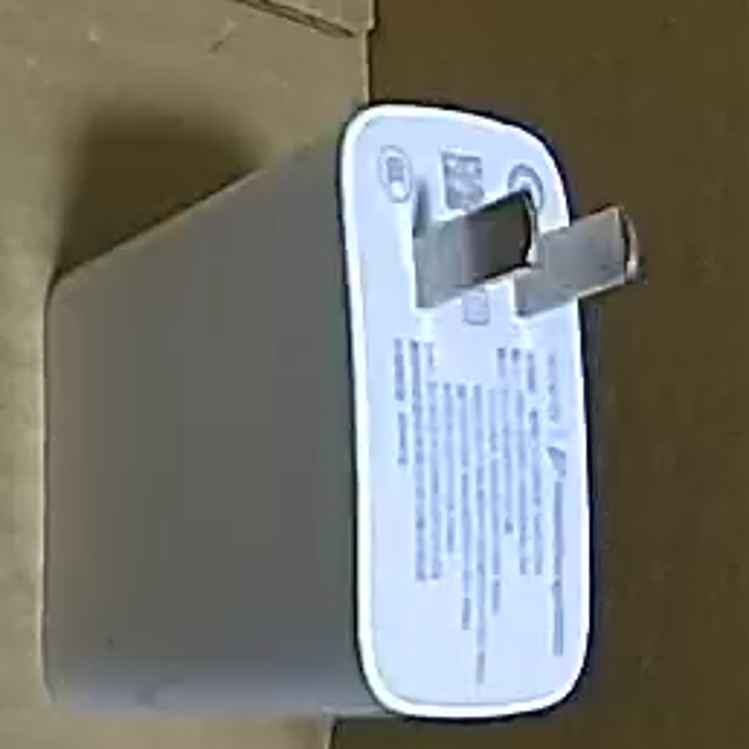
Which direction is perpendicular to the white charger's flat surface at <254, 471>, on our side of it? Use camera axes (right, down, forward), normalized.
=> [-0.81, -0.05, -0.58]
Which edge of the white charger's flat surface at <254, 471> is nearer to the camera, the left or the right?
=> the right edge
